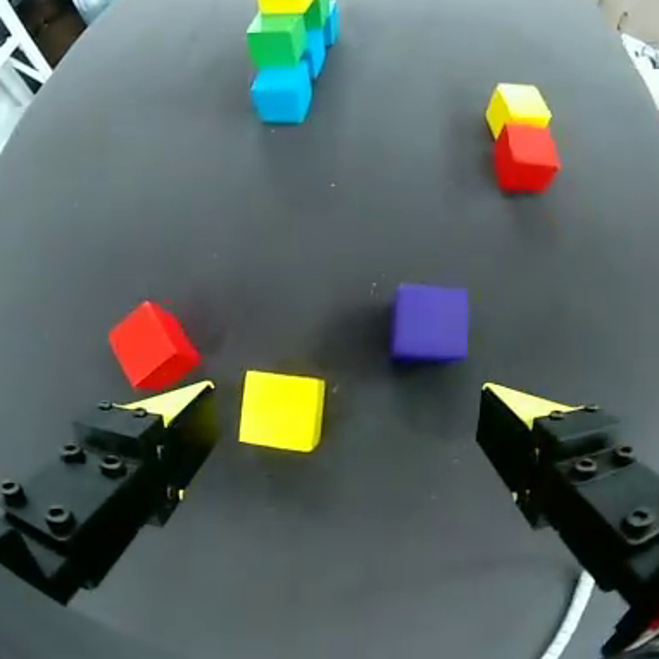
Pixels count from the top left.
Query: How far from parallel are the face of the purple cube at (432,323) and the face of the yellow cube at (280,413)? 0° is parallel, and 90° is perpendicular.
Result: 2°
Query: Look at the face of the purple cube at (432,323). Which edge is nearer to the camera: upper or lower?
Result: lower
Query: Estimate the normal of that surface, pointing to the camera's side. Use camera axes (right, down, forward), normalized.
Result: [-0.07, -0.18, -0.98]
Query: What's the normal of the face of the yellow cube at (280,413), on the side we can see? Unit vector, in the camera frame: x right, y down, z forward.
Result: [-0.04, -0.19, -0.98]
